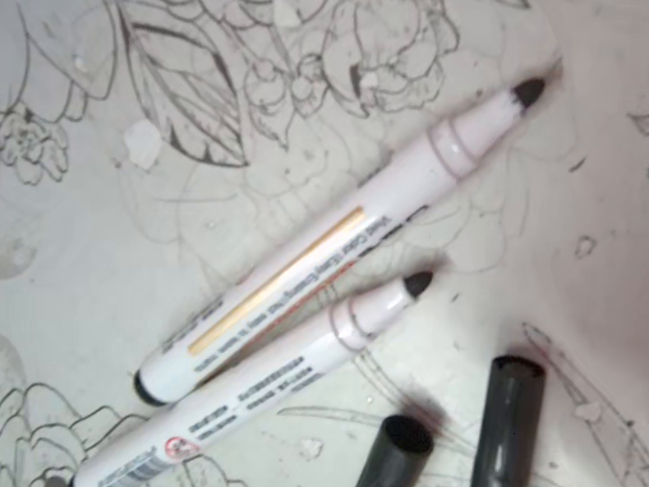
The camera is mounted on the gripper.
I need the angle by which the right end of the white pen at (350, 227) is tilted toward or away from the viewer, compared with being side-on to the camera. 28 degrees toward the viewer
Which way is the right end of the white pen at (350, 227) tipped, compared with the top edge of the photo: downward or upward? upward
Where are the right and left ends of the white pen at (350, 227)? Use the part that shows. (542, 77) and (138, 393)
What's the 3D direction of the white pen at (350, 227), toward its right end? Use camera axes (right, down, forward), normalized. x=0.72, y=-0.54, z=-0.44
